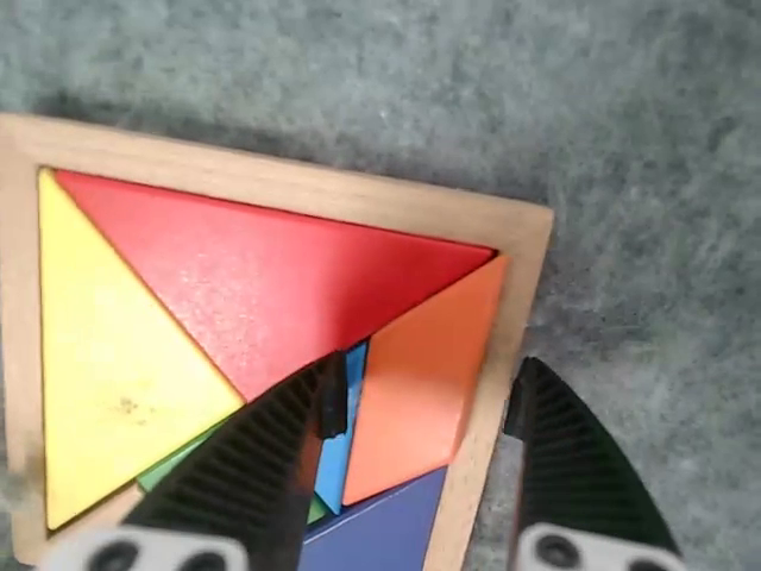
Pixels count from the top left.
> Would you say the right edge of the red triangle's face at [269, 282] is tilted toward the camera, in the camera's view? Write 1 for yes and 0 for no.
1
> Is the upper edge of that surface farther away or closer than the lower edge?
Closer
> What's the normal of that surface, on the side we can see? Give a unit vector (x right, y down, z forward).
(-0.09, 0.30, -0.95)
